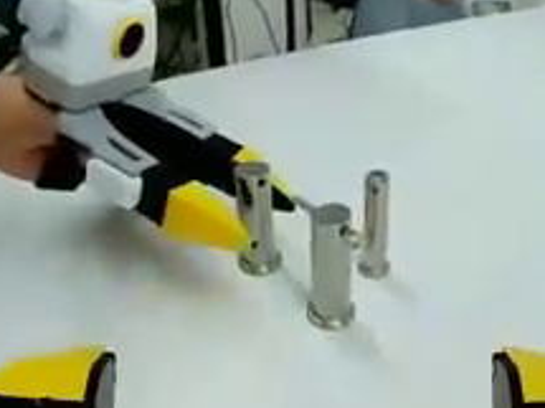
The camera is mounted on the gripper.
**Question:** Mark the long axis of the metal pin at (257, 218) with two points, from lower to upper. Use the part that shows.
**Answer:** (265, 275) and (250, 162)

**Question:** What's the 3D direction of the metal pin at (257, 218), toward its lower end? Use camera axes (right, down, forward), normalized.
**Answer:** (0.09, 0.85, 0.52)

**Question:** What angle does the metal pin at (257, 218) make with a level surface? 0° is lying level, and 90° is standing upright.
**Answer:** 88°

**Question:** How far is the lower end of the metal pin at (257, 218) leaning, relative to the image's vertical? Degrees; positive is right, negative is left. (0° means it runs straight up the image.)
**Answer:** 7

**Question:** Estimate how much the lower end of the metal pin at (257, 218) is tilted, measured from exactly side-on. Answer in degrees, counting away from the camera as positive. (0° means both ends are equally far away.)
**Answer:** 33

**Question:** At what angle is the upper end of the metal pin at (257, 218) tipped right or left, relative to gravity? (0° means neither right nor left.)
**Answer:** left by 2°

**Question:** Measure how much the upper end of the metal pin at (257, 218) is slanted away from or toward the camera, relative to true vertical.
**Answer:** 0°

